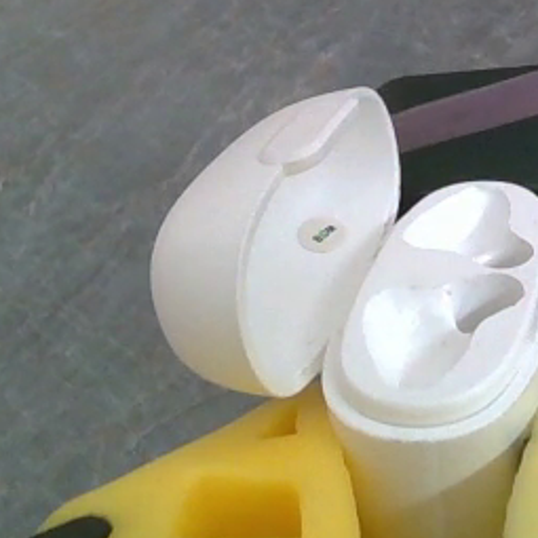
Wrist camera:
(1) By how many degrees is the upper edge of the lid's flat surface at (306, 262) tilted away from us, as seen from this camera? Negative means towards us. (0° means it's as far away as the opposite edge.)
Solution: 4
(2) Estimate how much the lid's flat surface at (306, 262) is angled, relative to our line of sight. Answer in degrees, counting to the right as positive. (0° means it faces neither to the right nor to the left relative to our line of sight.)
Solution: 60
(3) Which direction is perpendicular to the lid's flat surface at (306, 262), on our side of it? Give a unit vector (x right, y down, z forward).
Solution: x=0.84, y=-0.03, z=-0.54
